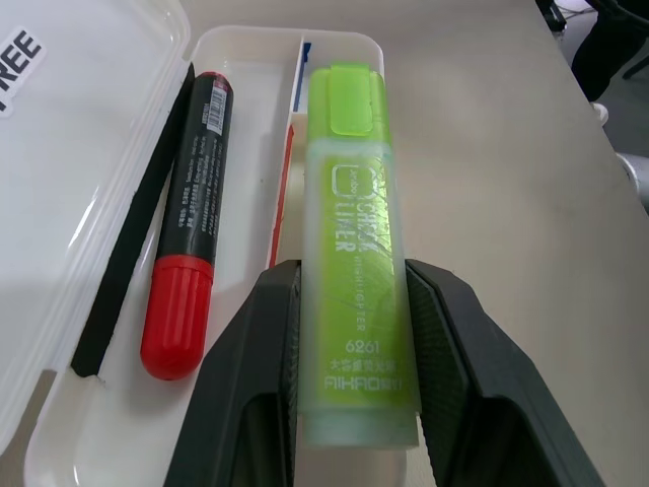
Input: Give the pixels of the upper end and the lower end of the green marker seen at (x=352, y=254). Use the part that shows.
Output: (x=348, y=62) and (x=356, y=449)
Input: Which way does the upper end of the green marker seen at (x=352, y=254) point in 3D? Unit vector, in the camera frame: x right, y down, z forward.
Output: (0.02, -0.88, 0.47)
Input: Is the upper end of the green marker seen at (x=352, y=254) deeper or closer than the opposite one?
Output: Deeper.
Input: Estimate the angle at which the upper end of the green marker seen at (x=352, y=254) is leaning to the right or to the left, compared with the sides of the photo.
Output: 1 degree left.
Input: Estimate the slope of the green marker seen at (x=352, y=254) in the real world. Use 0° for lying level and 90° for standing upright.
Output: 4 degrees.
